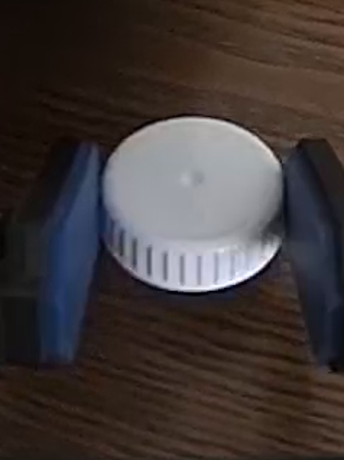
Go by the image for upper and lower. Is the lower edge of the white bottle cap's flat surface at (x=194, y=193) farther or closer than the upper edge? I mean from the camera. closer
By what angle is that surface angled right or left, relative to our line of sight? right by 2 degrees
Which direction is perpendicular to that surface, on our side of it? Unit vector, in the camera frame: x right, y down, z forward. (0.02, -0.67, -0.74)
